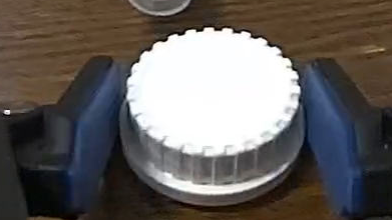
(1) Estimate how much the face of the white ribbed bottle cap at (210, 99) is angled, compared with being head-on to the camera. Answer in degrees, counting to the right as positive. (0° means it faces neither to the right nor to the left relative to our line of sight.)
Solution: -1
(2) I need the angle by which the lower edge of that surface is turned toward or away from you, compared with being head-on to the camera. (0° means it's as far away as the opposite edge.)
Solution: Toward by 40 degrees
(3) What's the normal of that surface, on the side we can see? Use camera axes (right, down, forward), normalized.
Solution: [-0.03, -0.64, -0.77]
